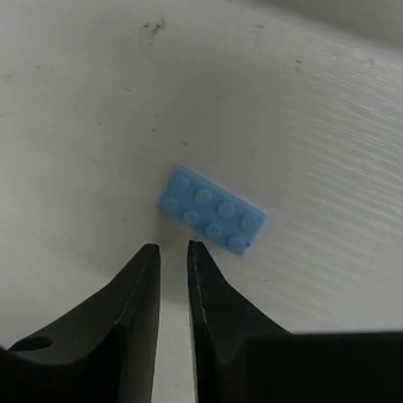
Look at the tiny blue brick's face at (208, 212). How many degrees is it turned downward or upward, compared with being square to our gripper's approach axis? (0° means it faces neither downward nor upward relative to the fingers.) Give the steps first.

Normal (right, down, forward): x=-0.20, y=0.31, z=-0.93
Fingers: x=-0.02, y=-0.78, z=0.63
Result: 33° up.

